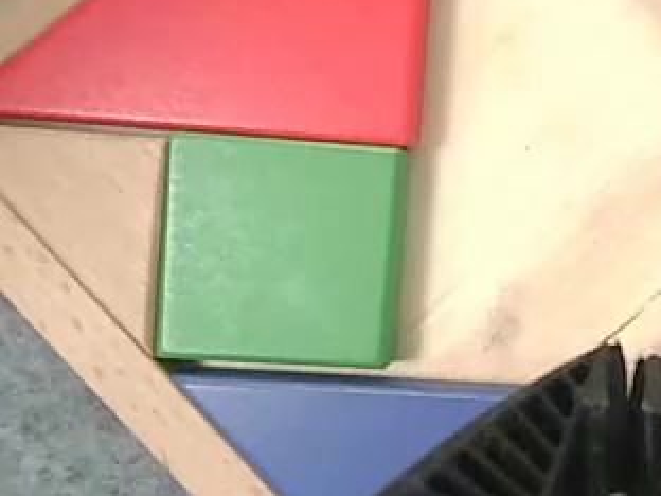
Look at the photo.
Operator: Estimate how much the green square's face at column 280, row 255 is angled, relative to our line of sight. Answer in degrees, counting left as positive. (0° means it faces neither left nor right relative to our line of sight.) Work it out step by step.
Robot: Normal (right, down, forward): (-0.24, 0.01, -0.97)
Result: 16
